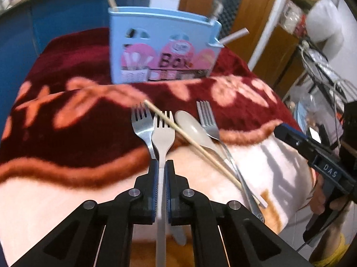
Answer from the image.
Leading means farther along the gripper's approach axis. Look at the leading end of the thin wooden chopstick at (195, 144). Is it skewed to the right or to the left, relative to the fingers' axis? left
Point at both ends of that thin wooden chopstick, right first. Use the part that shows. (244, 189) and (144, 100)
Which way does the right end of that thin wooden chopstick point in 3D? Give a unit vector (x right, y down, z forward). x=0.75, y=0.66, z=-0.07
